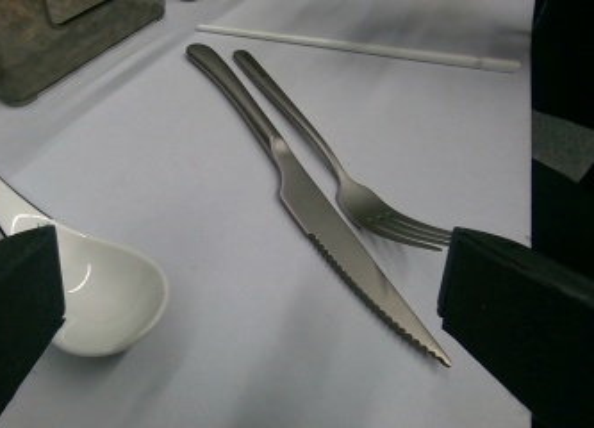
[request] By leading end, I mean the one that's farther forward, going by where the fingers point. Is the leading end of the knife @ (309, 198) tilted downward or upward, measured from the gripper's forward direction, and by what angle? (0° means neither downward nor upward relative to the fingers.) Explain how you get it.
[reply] Ends: upper (197, 39); lower (431, 375)
Axis, lower to upper (right, down, forward): (-0.48, -0.75, 0.46)
Fingers: (-0.20, -0.30, 0.93)
Result: upward by 37°
